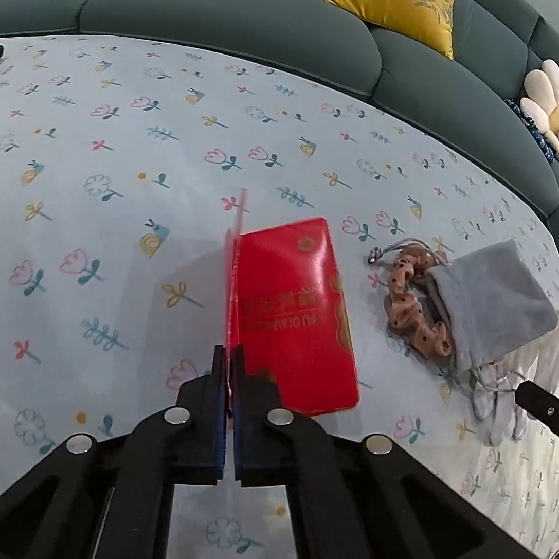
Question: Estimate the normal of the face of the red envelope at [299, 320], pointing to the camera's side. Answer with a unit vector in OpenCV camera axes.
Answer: x=-0.08, y=-0.36, z=-0.93

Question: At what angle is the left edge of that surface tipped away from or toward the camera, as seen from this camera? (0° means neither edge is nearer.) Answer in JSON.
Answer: {"direction": "away", "degrees": 1}

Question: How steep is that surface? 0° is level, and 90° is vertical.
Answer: 23°

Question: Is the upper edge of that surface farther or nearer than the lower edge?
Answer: farther

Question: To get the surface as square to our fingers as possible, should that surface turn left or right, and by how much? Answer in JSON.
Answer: {"turn": "right", "degrees": 17}

